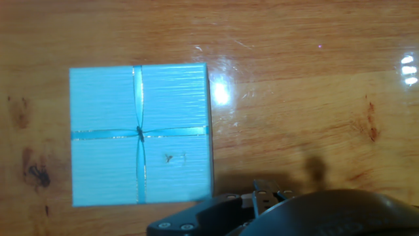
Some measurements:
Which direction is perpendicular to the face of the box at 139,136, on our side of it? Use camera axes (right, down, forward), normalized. (-0.03, -0.03, -1.00)
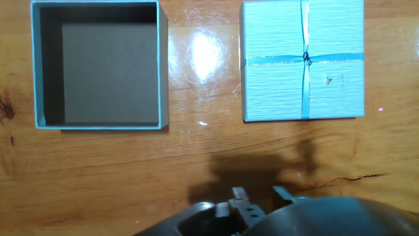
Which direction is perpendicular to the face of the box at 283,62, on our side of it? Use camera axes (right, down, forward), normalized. (0.00, 0.08, -1.00)
